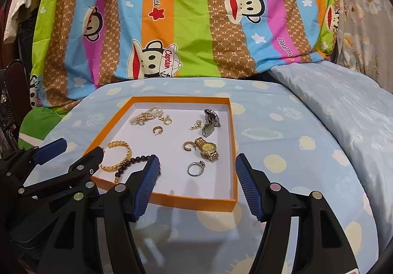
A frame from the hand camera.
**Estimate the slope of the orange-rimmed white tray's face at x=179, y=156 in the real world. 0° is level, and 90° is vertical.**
0°

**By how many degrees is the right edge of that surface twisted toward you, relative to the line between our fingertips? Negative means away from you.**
2

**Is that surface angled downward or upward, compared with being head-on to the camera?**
Up

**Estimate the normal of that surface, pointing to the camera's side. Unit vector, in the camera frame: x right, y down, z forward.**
(-0.03, -0.74, -0.67)

